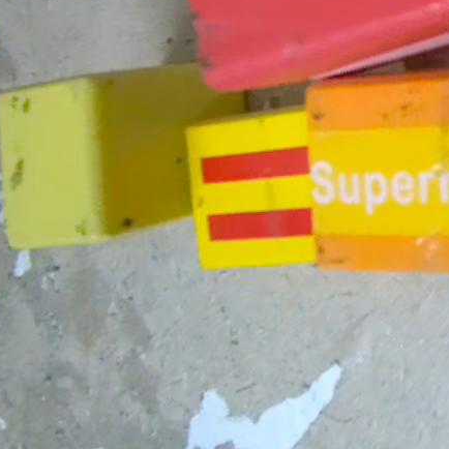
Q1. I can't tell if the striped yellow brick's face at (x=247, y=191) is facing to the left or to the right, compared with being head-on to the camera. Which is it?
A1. to the left

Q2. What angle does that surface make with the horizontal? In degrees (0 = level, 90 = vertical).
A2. 1 deg

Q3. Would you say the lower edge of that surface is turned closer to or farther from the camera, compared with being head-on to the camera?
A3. farther from the camera

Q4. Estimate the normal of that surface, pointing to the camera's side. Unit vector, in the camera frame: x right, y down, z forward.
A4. x=-0.82, y=0.23, z=-0.53

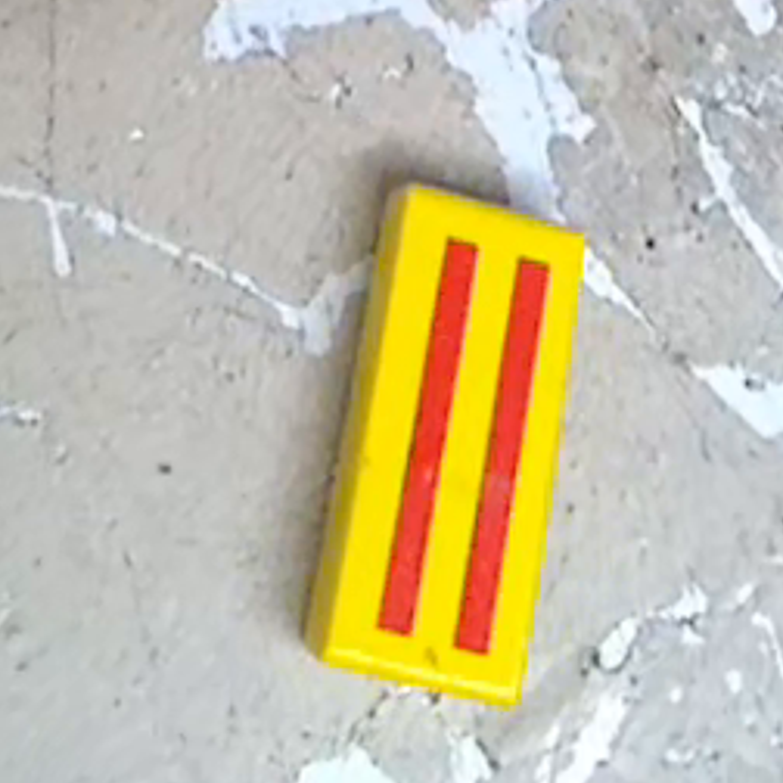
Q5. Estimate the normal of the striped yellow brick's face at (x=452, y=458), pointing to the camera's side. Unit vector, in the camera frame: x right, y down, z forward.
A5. x=0.20, y=0.01, z=-0.98

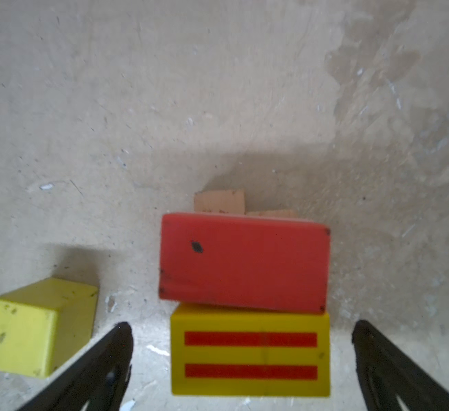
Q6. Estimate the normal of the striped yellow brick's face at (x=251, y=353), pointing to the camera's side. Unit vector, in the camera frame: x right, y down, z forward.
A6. x=-0.10, y=0.04, z=-0.99

